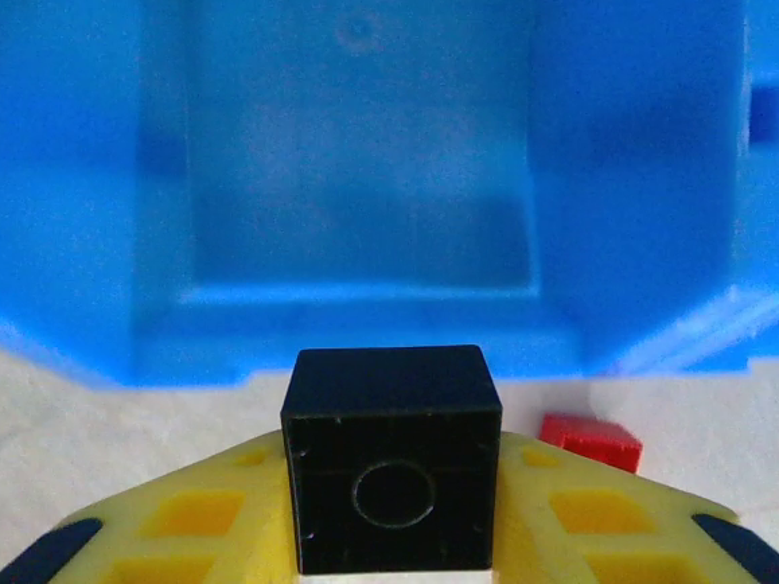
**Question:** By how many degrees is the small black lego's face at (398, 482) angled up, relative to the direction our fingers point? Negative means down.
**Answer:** 11

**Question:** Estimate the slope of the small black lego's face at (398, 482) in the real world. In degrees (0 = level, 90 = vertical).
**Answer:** 8 degrees

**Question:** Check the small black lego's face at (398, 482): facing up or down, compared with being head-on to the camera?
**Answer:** down

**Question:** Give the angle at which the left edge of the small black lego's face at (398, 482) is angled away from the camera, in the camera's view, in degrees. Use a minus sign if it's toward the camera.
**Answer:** -2

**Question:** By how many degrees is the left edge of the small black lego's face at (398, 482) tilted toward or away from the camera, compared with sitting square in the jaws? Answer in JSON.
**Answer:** {"direction": "toward", "degrees": 1}

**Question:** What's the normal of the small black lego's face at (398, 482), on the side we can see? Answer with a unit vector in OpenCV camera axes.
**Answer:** x=0.01, y=0.31, z=-0.95

